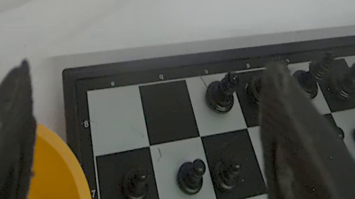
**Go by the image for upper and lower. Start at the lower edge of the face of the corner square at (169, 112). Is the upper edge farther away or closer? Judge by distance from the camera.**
farther away

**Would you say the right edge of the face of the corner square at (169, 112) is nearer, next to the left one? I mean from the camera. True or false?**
false

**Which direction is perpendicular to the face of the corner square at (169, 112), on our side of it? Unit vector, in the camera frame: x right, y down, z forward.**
(0.29, -0.38, -0.88)

